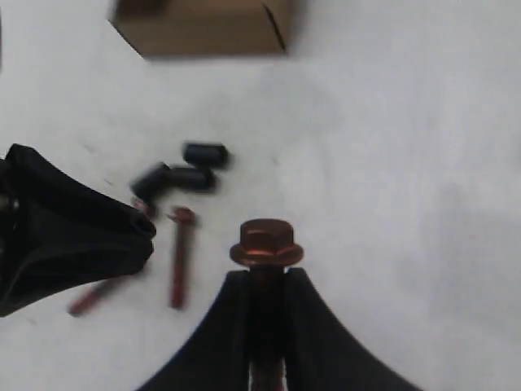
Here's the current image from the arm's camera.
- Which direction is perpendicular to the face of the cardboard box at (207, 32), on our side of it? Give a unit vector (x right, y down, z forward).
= x=-0.17, y=0.93, z=-0.31
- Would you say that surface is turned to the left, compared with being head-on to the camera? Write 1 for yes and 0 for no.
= 1
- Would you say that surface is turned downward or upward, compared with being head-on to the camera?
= Downward.
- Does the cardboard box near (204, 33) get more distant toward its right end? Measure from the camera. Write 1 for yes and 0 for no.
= 0
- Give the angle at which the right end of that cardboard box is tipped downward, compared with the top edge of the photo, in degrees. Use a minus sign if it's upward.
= -1
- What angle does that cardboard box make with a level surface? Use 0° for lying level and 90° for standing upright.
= 3°.
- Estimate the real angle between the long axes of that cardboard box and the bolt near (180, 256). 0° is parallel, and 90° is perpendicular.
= 81°.
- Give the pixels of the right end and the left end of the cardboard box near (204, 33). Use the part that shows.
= (290, 31) and (114, 35)
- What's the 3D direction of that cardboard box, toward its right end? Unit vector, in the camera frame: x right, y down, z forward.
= x=0.95, y=0.09, z=-0.29
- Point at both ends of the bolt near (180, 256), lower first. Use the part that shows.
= (176, 308) and (184, 207)
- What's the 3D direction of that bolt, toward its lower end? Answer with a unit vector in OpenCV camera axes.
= x=-0.02, y=0.95, z=-0.30
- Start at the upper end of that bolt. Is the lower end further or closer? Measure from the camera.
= Closer.
